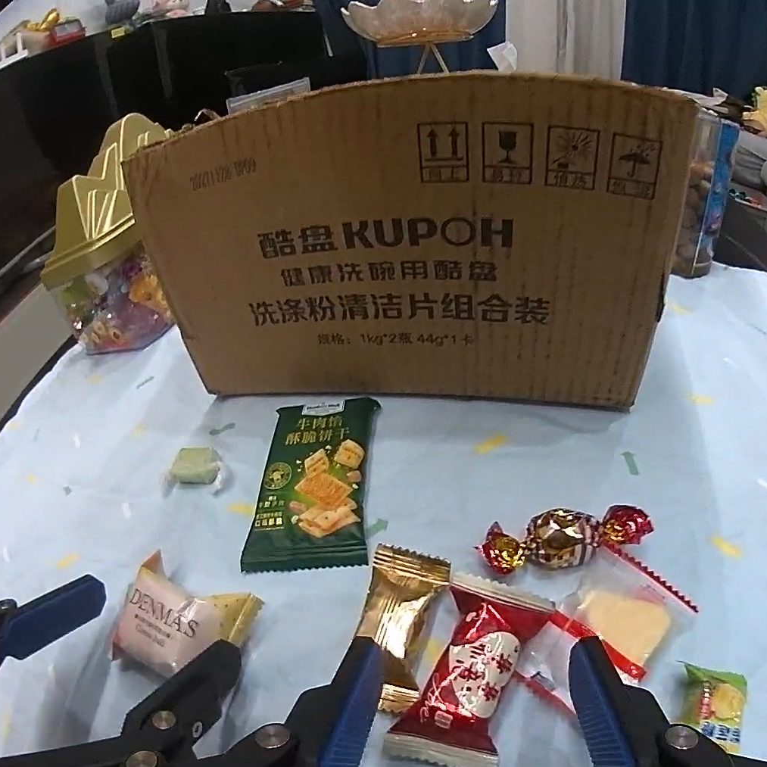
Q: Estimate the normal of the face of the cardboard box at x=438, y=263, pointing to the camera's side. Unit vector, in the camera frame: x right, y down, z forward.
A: x=-0.23, y=0.65, z=-0.72
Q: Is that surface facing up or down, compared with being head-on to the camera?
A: down
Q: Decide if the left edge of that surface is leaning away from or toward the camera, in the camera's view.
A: away
